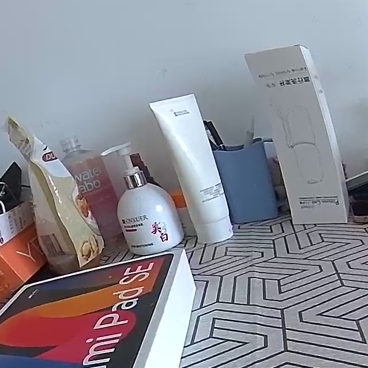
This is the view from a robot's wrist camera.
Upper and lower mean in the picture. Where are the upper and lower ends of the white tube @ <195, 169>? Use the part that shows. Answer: <171, 97> and <215, 242>
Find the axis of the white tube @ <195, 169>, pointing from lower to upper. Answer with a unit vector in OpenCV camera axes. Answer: x=-0.26, y=-0.96, z=-0.10
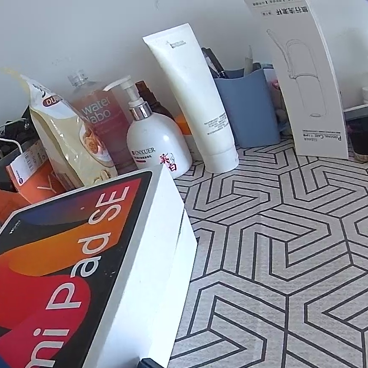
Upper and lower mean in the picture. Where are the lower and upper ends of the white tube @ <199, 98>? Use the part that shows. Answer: <225, 171> and <165, 29>
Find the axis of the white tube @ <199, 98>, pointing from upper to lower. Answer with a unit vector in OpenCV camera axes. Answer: x=0.30, y=0.88, z=0.37
